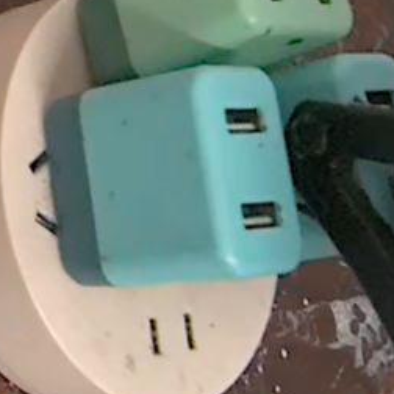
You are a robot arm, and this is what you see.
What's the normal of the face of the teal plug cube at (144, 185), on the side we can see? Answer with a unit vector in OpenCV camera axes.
x=-0.48, y=0.07, z=-0.87
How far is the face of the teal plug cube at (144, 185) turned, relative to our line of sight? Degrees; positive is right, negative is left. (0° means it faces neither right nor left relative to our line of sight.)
-31
